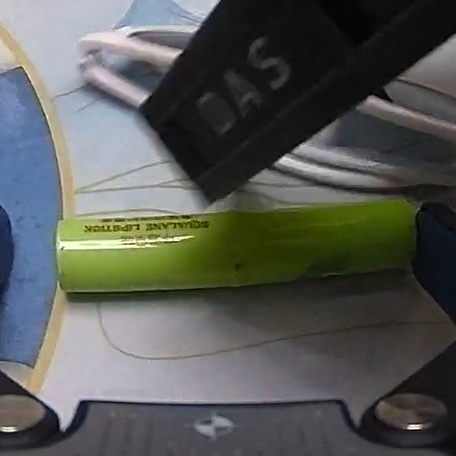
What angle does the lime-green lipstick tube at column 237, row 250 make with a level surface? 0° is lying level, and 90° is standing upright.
1°

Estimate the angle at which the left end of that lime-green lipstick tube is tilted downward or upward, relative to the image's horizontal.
down by 4°

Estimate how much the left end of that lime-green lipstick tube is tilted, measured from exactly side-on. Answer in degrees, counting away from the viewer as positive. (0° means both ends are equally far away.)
-5

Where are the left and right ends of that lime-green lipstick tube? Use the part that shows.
column 56, row 256 and column 416, row 234

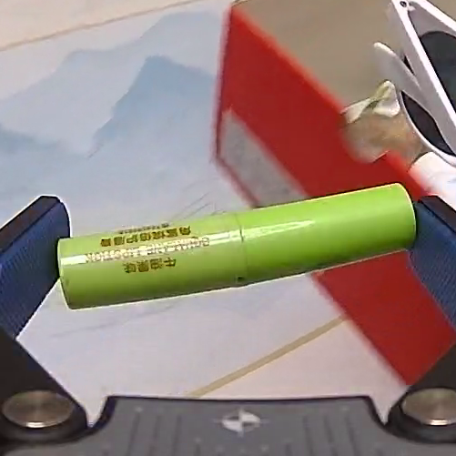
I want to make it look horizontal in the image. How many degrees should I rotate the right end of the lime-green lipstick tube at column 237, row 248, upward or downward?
turn it down by 11°

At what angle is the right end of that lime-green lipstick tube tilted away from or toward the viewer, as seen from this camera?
away by 6°

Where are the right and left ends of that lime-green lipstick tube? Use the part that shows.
column 414, row 210 and column 59, row 276

